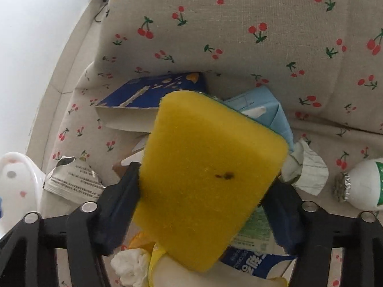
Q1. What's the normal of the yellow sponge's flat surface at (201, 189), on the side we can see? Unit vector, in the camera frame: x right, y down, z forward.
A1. x=-0.39, y=0.25, z=-0.89

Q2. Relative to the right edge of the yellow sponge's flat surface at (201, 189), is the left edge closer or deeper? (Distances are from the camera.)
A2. Deeper.

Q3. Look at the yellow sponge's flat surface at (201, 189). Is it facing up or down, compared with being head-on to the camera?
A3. Down.

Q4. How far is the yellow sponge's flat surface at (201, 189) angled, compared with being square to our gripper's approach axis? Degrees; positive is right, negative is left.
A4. -21

